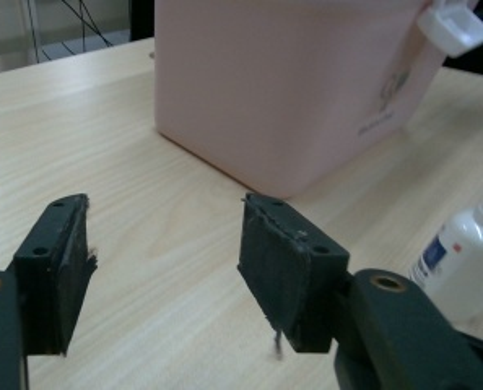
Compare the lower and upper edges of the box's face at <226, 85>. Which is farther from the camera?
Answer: The lower edge.
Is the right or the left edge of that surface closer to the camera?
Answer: The right edge.
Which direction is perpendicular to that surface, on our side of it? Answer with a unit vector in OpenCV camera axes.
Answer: [-0.63, 0.40, -0.66]
